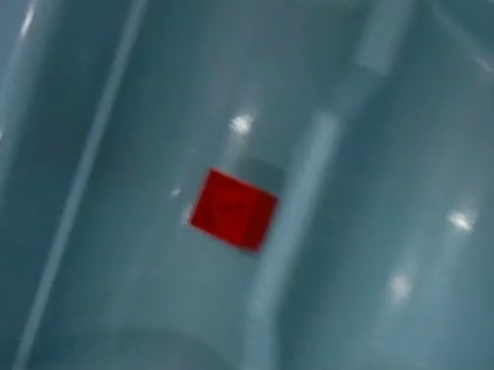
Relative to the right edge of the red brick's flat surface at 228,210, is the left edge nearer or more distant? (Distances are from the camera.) More distant.
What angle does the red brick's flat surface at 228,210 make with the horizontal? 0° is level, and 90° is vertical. 2 deg.
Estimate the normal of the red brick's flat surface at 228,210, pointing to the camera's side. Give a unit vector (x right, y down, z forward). [-0.37, -0.17, -0.91]
